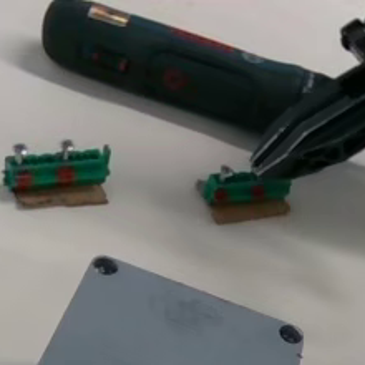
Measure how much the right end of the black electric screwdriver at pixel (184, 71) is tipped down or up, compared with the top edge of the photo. 16° down
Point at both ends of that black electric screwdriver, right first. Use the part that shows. (320, 109) and (42, 32)
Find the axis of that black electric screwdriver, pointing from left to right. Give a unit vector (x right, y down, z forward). (0.97, 0.24, 0.02)
